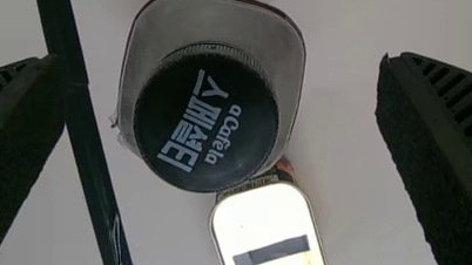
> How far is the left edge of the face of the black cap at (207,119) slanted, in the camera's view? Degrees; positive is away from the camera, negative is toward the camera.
3
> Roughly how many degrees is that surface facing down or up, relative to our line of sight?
down by 15 degrees
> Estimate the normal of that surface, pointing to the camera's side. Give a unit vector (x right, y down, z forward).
x=0.01, y=0.29, z=-0.96
